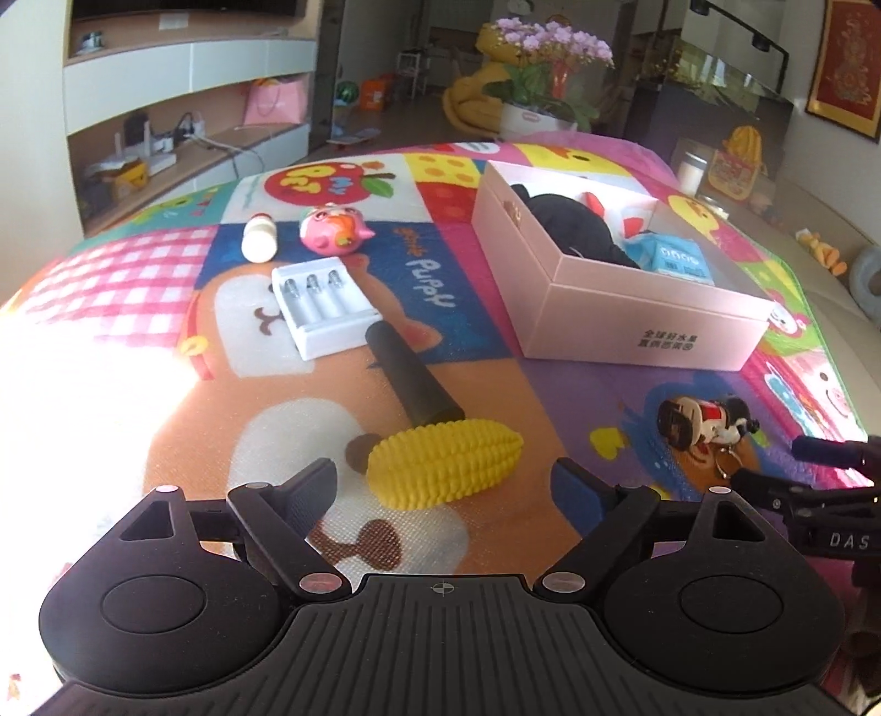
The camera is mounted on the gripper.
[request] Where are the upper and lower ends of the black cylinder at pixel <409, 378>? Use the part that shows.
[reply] <373, 323> and <446, 431>
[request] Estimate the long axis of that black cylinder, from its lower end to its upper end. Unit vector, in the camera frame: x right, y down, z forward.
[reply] (-0.47, -0.59, 0.66)
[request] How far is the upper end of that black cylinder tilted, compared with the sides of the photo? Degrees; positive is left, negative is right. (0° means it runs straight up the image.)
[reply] 34
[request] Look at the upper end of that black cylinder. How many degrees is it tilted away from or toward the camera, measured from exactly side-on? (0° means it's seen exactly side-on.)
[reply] 43 deg away
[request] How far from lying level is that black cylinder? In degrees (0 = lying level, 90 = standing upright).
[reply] 4 deg
